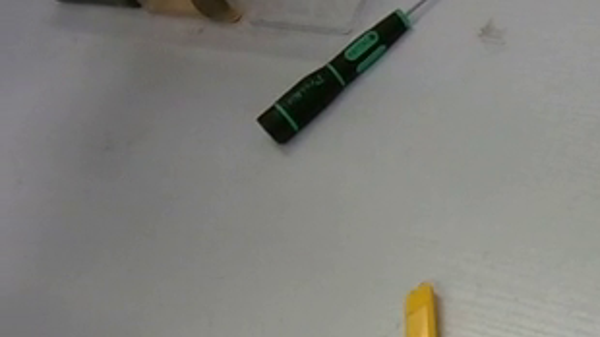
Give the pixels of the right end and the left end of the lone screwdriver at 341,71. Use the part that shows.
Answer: 416,11 and 266,131
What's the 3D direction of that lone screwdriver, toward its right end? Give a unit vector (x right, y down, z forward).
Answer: (0.76, -0.64, 0.08)
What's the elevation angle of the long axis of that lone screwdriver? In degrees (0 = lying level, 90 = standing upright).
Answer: 4 deg
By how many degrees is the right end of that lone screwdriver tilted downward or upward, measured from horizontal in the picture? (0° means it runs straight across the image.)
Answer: 39 deg up
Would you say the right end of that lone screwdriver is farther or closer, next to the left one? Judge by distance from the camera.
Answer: farther
